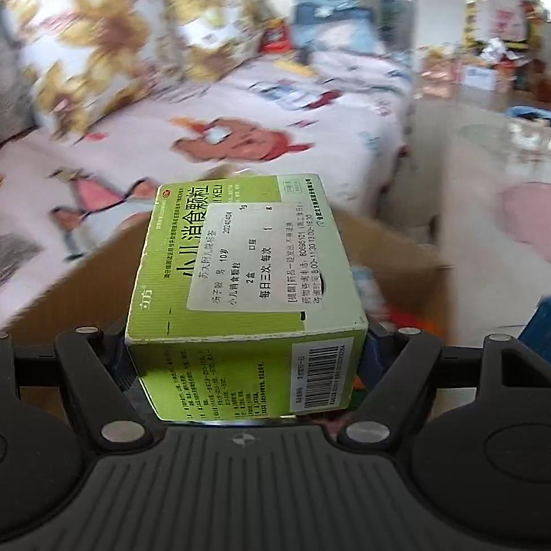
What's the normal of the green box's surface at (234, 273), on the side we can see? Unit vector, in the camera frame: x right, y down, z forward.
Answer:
(-0.01, -0.66, -0.75)
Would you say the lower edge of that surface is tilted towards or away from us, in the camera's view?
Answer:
towards us
